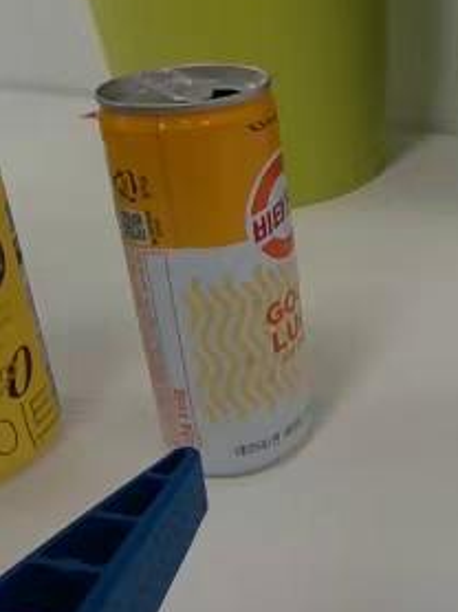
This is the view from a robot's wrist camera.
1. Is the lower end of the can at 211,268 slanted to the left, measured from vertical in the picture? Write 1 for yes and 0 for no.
0
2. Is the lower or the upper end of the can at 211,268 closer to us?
upper
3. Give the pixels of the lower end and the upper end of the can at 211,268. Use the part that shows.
249,470 and 174,66
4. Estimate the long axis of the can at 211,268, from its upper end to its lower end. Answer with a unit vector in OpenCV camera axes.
x=0.16, y=0.87, z=0.46
